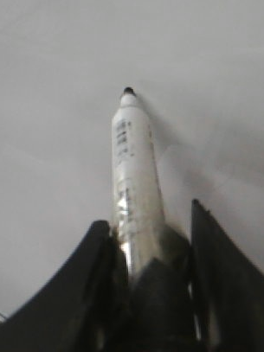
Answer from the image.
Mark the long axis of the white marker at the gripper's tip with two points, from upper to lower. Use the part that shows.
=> x=130, y=87 and x=143, y=278
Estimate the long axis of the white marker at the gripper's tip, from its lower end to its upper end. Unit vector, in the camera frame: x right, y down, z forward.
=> [-0.04, -0.66, 0.75]
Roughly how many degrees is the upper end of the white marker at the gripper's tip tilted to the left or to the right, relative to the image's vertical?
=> 4 degrees left
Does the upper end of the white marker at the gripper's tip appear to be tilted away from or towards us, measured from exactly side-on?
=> Away
